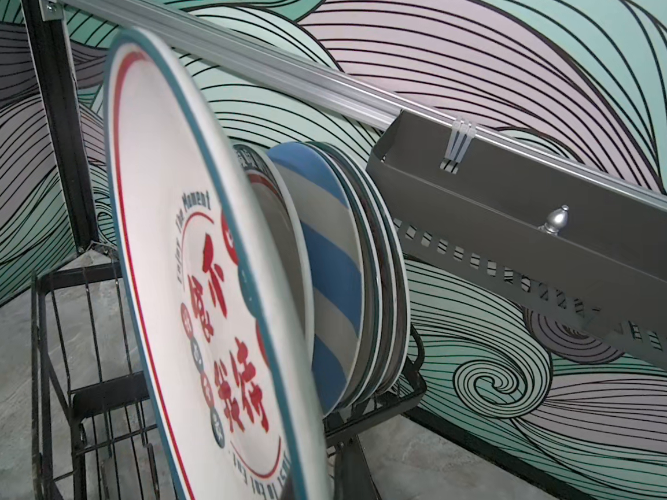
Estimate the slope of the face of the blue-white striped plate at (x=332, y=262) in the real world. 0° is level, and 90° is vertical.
75 degrees.
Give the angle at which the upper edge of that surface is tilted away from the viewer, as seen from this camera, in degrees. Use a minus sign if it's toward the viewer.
-2
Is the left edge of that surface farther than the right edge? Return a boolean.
True
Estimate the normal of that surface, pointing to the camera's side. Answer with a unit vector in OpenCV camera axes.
x=-0.71, y=0.00, z=-0.70
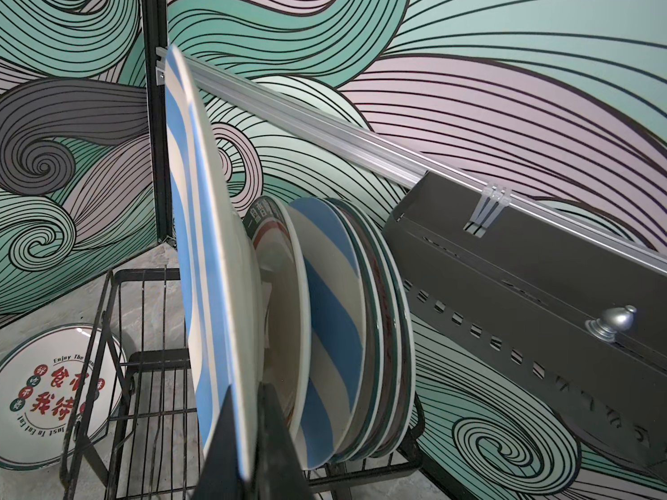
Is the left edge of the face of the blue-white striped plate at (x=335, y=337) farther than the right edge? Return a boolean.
True
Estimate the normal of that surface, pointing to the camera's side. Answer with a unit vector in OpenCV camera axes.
x=-0.79, y=-0.11, z=-0.60
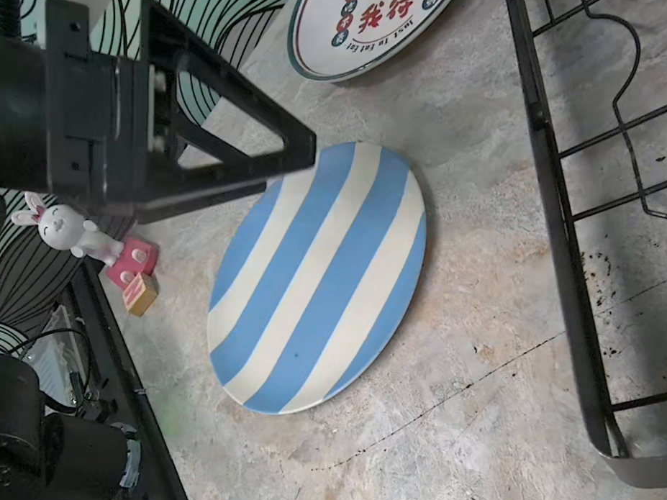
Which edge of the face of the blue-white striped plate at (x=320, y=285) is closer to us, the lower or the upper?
Lower.
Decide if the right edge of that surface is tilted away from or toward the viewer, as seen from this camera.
Toward.
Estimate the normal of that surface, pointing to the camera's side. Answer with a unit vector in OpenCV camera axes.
x=-0.61, y=-0.47, z=-0.64
